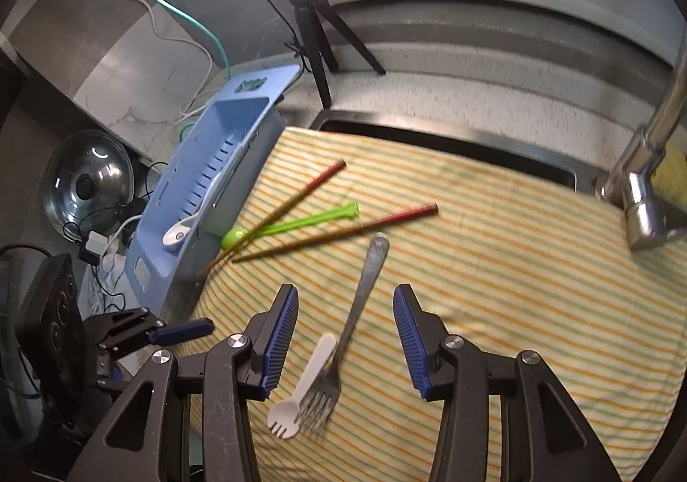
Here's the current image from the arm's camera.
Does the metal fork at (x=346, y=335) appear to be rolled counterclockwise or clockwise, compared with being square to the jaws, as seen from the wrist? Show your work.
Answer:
Ends: upper (x=383, y=233); lower (x=306, y=432)
Axis, lower to upper (right, down, forward): x=0.35, y=-0.91, z=0.20
Fingers: x=0.00, y=-0.33, z=0.95
Result: Clockwise.
